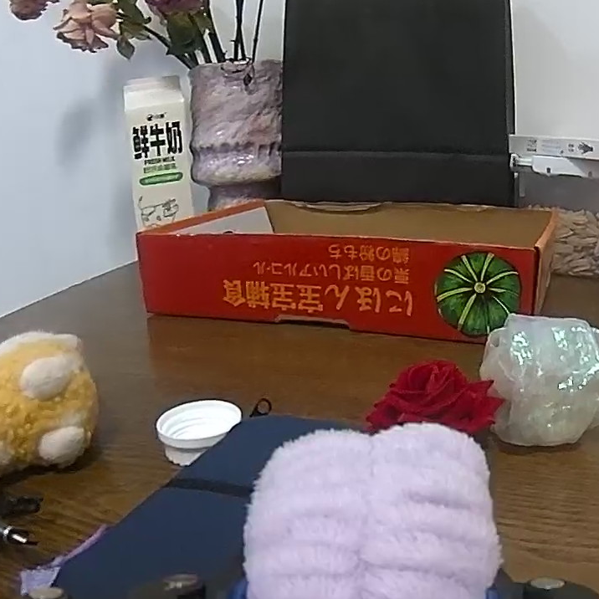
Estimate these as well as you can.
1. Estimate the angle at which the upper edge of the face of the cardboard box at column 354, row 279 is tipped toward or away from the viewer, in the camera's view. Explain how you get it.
Normal (right, down, forward): (-0.43, 0.29, -0.86)
Result: Toward by 16 degrees.
